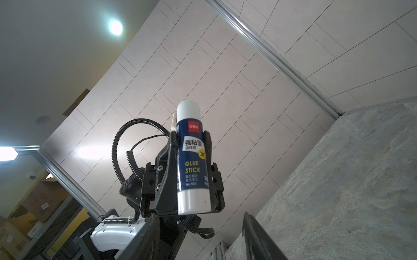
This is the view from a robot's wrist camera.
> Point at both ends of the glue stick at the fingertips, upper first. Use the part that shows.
(189, 100) and (194, 213)
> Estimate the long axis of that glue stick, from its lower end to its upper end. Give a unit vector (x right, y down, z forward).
(-0.11, -0.86, 0.51)
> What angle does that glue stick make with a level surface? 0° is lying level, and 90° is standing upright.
42 degrees
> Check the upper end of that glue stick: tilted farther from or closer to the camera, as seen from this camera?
farther
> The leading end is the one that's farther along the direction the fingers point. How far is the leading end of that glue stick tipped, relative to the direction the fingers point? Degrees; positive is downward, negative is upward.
-36
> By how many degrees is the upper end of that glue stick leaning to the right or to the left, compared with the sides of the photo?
3 degrees left
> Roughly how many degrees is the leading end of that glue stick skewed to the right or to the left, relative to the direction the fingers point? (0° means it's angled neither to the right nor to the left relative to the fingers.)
5 degrees left
